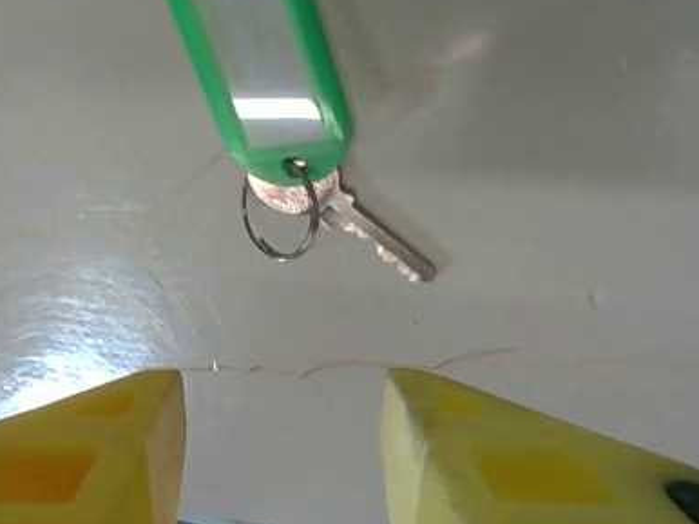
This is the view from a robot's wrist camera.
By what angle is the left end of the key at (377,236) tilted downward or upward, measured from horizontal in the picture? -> up by 37°
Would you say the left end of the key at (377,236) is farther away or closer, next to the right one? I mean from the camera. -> closer
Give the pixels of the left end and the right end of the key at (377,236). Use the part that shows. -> (323,195) and (433,278)
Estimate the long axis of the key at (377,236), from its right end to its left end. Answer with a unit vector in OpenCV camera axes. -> [-0.78, -0.57, -0.24]
